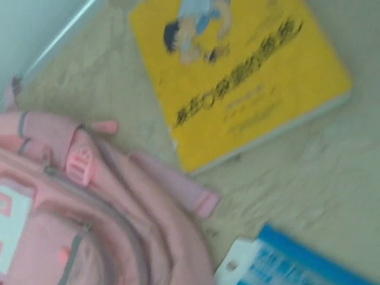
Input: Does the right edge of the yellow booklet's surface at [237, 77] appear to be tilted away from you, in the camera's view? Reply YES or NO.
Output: NO
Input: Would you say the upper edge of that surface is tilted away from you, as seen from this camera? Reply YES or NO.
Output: YES
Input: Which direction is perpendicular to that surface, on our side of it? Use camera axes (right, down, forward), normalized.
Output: x=-0.44, y=-0.26, z=-0.86
